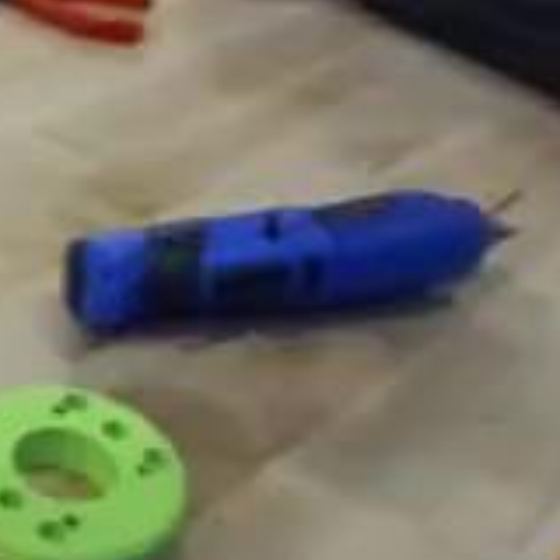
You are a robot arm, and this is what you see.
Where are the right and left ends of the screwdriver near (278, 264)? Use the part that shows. (509, 234) and (66, 292)
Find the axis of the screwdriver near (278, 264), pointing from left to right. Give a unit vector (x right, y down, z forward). (0.86, -0.10, 0.50)
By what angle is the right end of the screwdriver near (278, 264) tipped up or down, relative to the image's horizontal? up by 7°
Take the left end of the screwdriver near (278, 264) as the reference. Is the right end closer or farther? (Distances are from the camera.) farther
